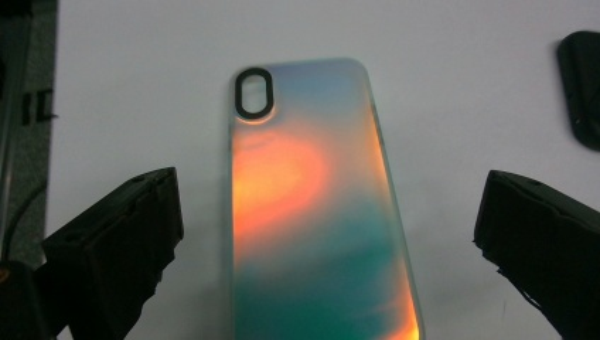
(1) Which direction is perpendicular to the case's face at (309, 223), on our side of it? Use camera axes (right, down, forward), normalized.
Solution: [0.00, -0.39, -0.92]
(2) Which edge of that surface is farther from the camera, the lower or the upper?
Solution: upper
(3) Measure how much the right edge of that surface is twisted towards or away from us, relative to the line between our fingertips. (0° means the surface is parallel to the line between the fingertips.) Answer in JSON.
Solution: {"direction": "none", "degrees": 0}
